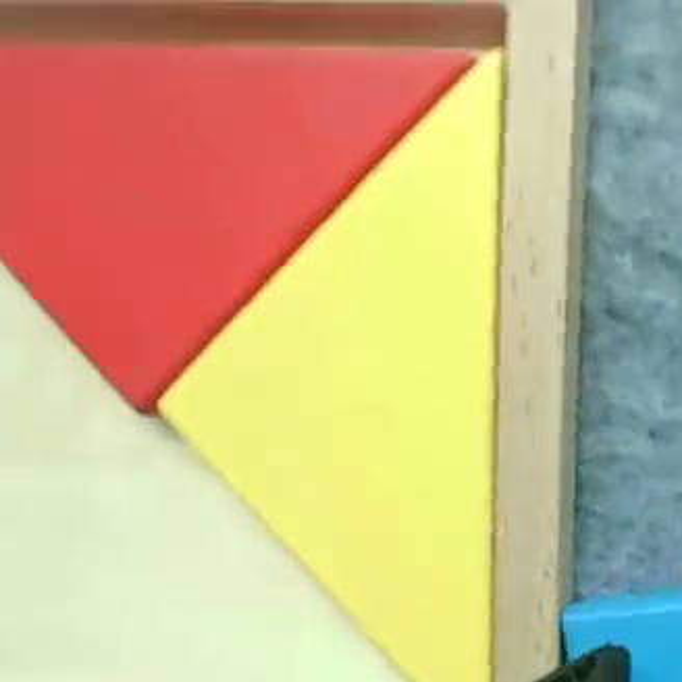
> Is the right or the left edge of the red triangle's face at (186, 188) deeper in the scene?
Left.
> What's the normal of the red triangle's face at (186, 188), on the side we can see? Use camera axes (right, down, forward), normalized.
(-0.45, -0.04, -0.89)
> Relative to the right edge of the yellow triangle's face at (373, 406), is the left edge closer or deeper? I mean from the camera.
Deeper.
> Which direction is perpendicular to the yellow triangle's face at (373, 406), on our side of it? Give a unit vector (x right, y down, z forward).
(-0.44, -0.01, -0.90)
